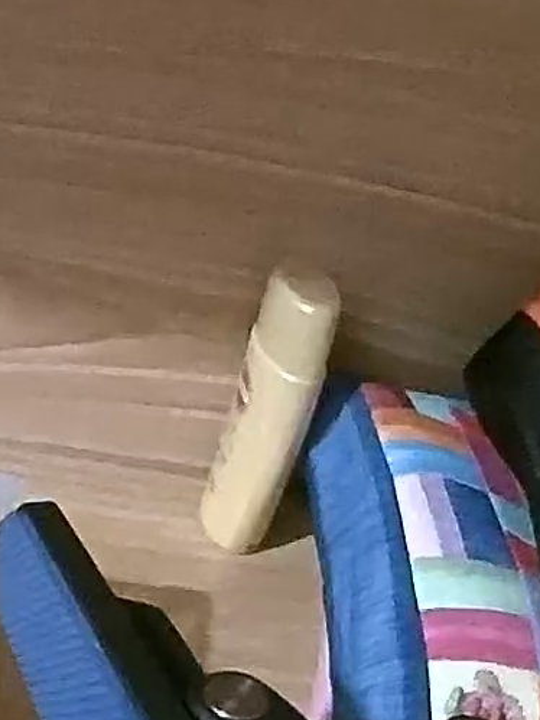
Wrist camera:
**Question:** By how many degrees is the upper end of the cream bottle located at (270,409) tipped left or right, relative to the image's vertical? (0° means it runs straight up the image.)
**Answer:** 17° right

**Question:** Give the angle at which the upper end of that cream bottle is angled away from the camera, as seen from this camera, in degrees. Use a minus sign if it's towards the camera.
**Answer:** -30

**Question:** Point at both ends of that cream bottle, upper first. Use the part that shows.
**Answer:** (309,270) and (222,547)

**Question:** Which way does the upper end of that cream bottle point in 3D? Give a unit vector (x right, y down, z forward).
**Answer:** (0.25, -0.86, -0.44)

